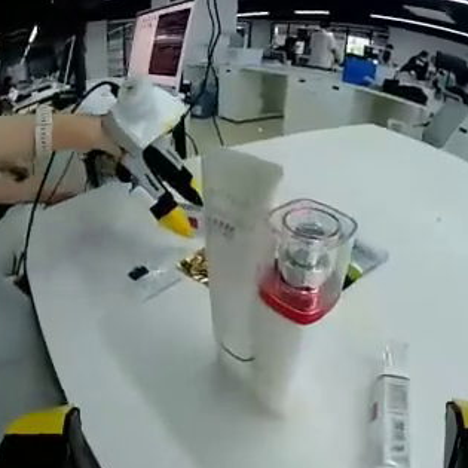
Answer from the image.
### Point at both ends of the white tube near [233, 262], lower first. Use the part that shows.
[230, 375] and [239, 149]

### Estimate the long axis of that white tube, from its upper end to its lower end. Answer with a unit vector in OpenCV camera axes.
(-0.04, 0.86, 0.51)

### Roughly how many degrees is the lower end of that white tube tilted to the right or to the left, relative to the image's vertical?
Left by 2°.

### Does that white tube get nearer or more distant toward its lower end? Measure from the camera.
More distant.

